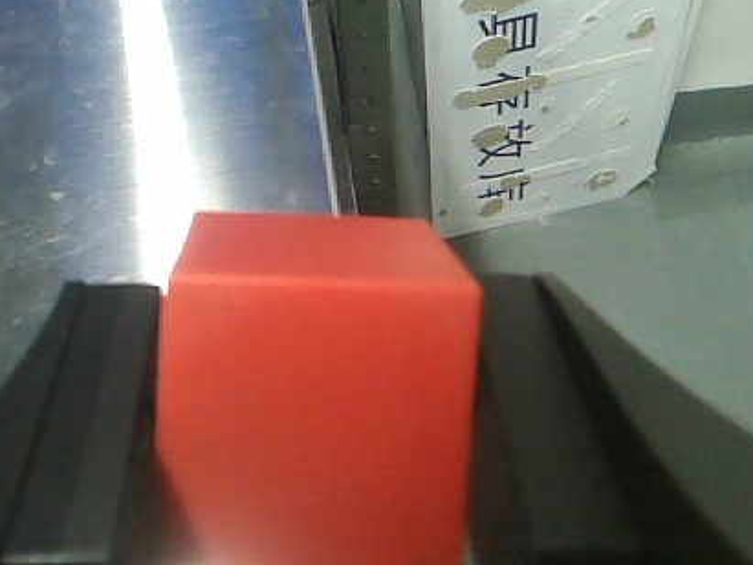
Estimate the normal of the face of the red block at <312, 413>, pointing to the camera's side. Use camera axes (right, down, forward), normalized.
(0.14, 0.29, -0.95)
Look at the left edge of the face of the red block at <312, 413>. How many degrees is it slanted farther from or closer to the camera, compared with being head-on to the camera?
closer by 4°
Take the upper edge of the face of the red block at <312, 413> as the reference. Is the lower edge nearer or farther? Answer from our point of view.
farther
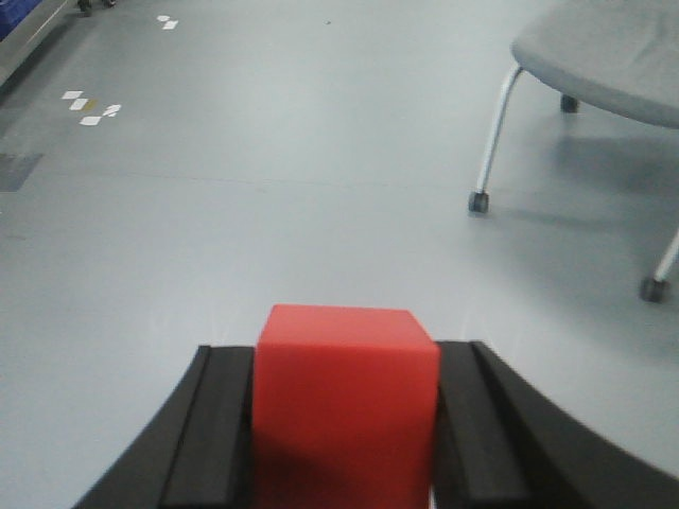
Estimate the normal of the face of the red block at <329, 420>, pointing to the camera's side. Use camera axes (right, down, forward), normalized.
(0.11, 0.24, -0.96)
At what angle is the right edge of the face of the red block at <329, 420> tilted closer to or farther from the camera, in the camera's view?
farther by 7°
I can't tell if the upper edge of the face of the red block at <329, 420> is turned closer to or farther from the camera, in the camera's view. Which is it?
closer
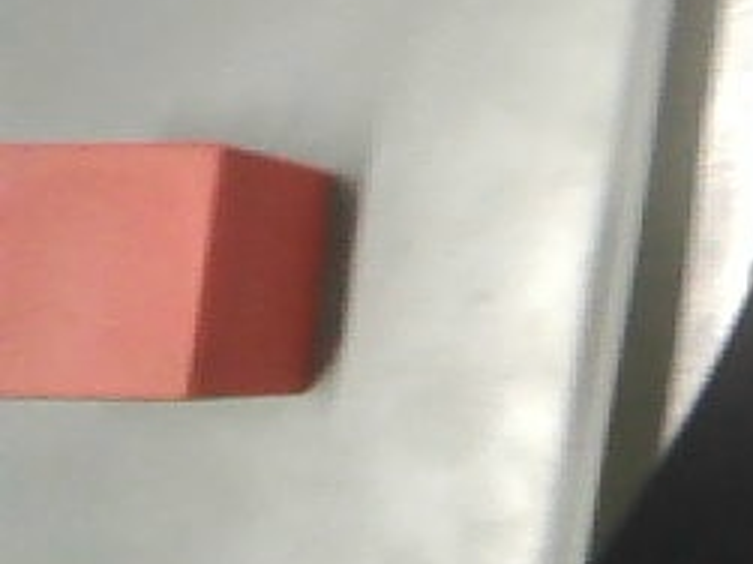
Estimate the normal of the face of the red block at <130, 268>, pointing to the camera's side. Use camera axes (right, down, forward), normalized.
(-0.18, -0.04, -0.98)
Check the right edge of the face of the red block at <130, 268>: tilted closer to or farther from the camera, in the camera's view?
closer
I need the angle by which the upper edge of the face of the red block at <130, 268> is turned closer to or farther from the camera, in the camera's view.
farther by 3°
